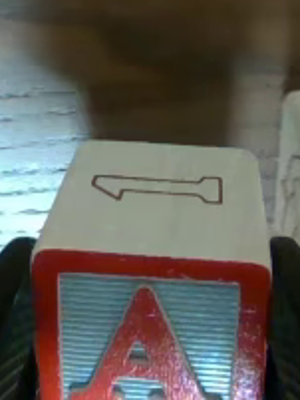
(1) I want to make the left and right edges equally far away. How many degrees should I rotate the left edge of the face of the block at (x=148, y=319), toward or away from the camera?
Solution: Turn it 6° toward the camera
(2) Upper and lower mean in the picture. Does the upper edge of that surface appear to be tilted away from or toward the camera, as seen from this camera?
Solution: Toward the camera
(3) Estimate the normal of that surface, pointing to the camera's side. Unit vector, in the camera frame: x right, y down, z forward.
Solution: x=-0.07, y=0.49, z=-0.87
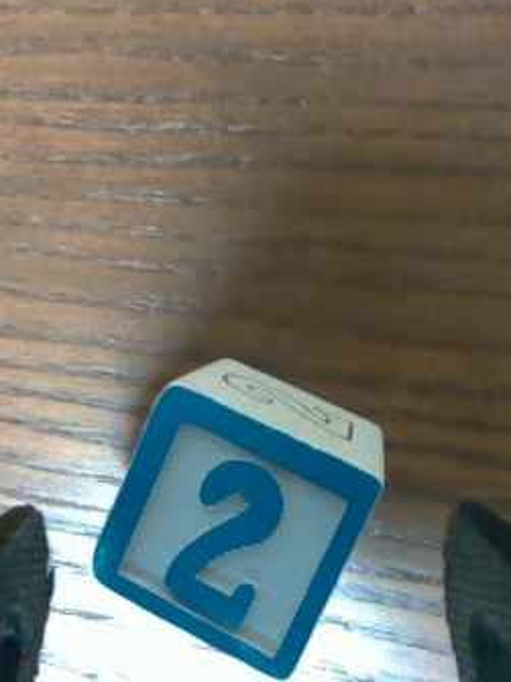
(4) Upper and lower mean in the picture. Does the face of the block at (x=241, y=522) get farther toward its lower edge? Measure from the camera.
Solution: Yes
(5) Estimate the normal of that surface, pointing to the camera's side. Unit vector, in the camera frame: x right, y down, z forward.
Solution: x=-0.14, y=0.09, z=-0.99
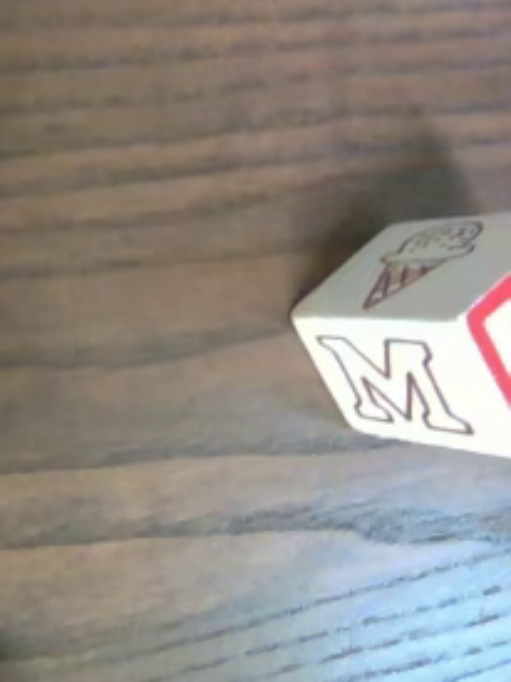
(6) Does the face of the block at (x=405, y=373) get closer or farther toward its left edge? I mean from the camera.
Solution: Farther
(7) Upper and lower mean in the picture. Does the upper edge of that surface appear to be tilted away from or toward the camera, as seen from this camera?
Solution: Toward the camera
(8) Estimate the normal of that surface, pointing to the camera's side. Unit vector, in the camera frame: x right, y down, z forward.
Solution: x=-0.60, y=0.58, z=-0.55
